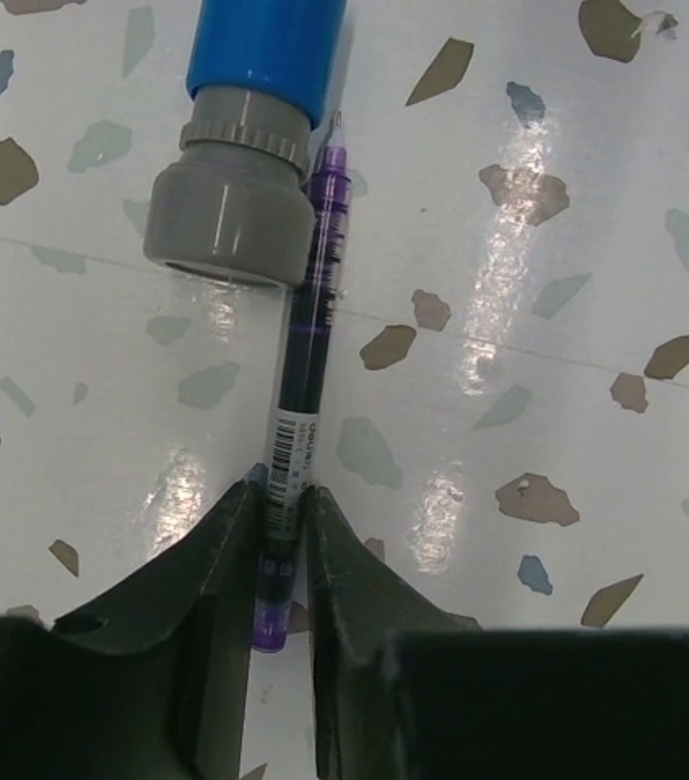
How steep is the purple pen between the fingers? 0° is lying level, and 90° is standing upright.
1°
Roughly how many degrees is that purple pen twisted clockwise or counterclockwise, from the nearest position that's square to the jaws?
clockwise by 11°
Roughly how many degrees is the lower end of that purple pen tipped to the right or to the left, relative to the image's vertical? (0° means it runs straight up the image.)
to the left by 9°
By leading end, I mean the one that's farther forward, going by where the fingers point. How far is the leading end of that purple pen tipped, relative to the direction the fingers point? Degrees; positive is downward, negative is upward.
-48
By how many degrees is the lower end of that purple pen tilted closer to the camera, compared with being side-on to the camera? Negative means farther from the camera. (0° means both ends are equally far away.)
-7
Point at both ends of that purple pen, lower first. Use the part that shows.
<263, 651> and <344, 115>
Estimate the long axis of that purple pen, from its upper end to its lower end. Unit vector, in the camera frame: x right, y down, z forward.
[-0.15, 0.98, 0.10]
